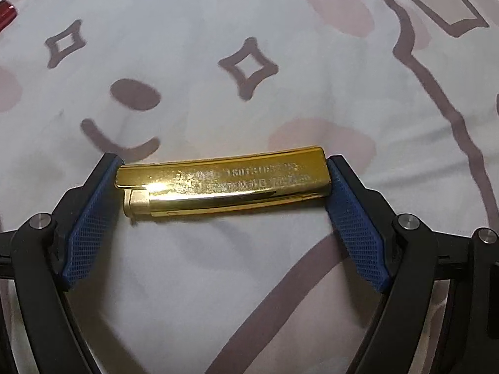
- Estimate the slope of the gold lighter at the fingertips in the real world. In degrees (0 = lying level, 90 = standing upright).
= 2 degrees
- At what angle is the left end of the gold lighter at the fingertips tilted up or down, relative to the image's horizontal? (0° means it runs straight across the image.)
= Down by 6 degrees
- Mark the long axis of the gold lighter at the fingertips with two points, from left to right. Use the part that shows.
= (115, 193) and (331, 171)
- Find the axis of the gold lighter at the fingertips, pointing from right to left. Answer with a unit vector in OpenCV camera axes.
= (-0.99, 0.12, -0.10)
